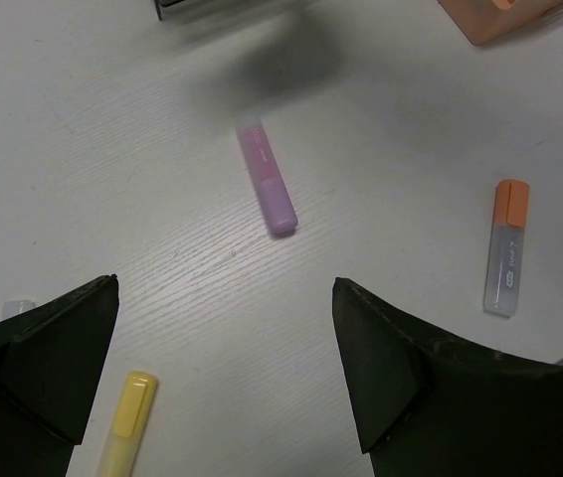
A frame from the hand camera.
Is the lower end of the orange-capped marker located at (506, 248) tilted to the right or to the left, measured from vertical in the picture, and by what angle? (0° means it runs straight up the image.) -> left by 5 degrees
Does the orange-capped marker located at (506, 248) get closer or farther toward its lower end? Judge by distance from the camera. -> closer
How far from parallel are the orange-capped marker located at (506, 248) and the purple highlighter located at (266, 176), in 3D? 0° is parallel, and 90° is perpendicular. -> 30 degrees
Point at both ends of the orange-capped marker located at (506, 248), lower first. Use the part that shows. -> (499, 315) and (512, 180)
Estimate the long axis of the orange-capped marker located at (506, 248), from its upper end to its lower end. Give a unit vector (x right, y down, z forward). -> [-0.20, 0.95, -0.23]
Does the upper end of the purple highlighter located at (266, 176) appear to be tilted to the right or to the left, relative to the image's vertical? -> left
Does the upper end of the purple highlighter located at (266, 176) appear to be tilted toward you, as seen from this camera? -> nope
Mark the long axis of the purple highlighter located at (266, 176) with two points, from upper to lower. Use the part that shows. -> (245, 116) and (286, 234)
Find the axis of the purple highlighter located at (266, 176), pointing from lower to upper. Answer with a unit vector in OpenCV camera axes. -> [-0.31, -0.91, 0.28]
